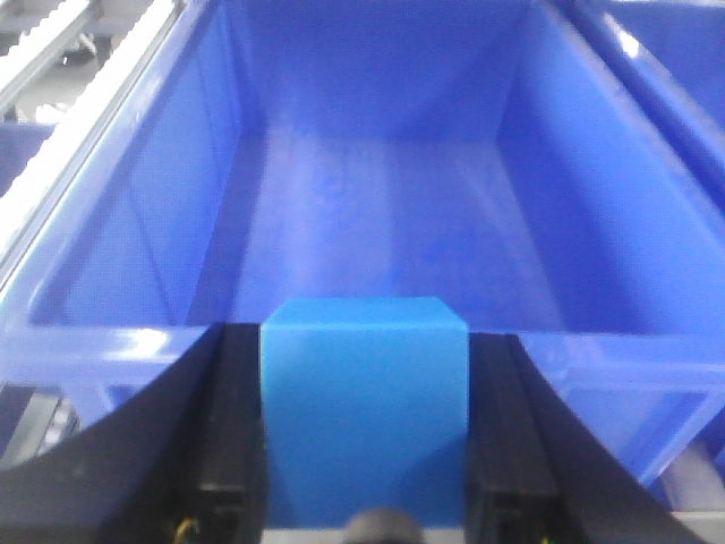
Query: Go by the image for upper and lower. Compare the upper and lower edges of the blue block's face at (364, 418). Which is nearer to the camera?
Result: the upper edge
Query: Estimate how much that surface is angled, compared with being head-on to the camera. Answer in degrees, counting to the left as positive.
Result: 0
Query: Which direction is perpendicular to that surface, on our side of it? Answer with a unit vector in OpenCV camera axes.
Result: (0.00, 0.31, -0.95)
